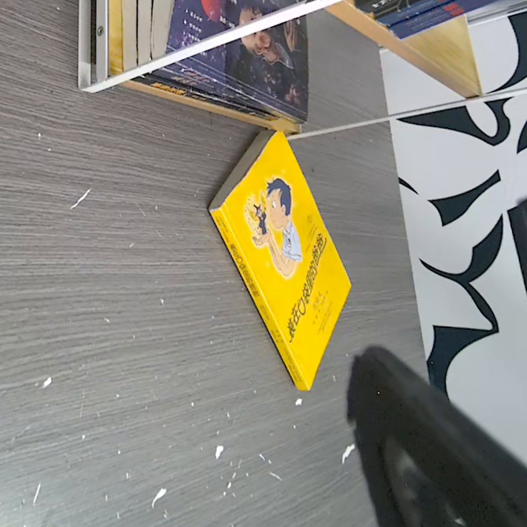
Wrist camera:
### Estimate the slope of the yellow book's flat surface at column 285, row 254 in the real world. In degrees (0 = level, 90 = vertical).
3 degrees.

